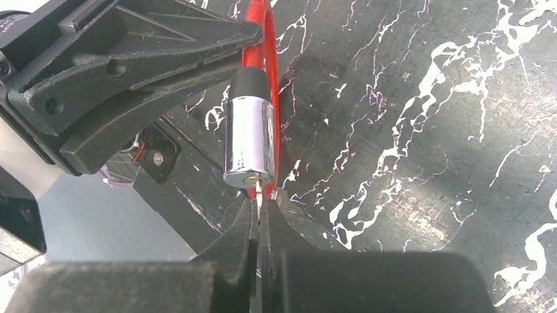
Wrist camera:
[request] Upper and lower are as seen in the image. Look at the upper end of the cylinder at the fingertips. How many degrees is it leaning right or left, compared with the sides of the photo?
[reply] 0 degrees.
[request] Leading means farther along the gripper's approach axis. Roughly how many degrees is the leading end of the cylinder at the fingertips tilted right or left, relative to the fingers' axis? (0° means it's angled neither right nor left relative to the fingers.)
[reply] 1 degree left.
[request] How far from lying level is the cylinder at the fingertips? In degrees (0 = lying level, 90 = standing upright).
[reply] 21 degrees.
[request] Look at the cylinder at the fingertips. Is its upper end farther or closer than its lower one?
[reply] Farther.
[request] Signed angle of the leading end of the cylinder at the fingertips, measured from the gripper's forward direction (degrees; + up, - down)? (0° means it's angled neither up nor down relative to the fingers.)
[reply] 18
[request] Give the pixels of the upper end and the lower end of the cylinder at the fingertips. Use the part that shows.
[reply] (248, 67) and (249, 188)
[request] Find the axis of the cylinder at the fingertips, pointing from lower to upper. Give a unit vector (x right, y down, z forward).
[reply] [-0.04, -0.92, 0.39]
